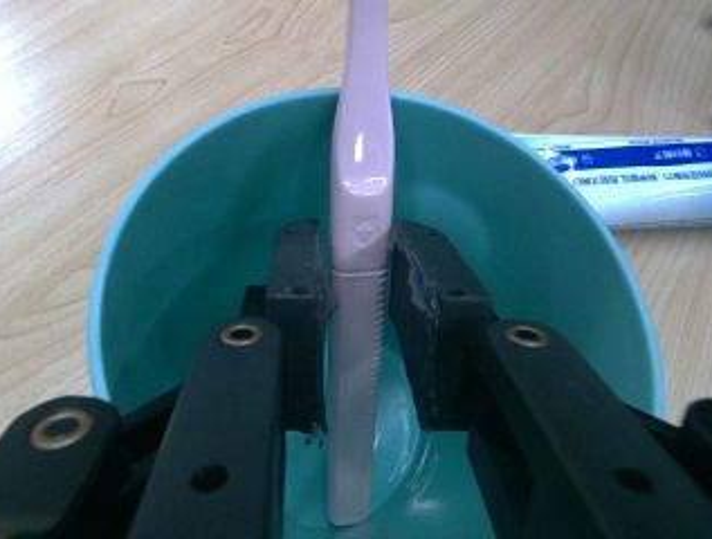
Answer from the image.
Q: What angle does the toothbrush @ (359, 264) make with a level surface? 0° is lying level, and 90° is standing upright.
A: 46 degrees
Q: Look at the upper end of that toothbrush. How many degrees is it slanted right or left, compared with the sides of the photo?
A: 2 degrees right
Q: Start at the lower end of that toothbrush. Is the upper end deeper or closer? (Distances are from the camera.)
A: closer
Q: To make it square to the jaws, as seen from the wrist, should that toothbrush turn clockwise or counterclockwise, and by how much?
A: turn it 1 degree counterclockwise
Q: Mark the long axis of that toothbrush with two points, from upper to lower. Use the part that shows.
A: (370, 0) and (348, 525)
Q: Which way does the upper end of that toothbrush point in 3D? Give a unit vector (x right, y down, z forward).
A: (0.04, -0.94, -0.34)
